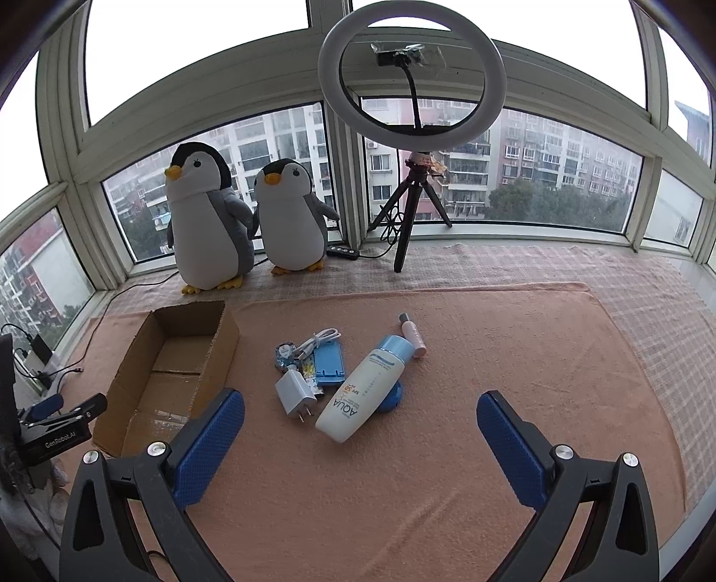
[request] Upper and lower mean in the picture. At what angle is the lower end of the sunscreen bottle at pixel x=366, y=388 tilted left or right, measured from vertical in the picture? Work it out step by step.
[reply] Ends: lower x=327, y=436; upper x=404, y=337
Result: Left by 38°
